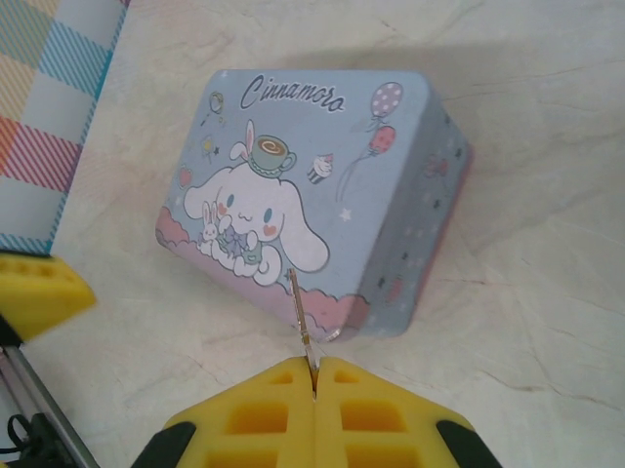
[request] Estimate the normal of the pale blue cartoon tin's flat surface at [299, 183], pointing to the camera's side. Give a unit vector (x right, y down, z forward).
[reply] x=-0.60, y=-0.20, z=-0.78
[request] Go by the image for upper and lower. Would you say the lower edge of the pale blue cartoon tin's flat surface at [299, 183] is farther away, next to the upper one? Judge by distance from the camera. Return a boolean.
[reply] False
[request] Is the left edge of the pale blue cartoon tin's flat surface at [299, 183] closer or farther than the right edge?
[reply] Farther.
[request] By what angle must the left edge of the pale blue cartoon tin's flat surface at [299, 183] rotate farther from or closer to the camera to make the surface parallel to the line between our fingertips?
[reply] Turn it closer to the camera by 37°.
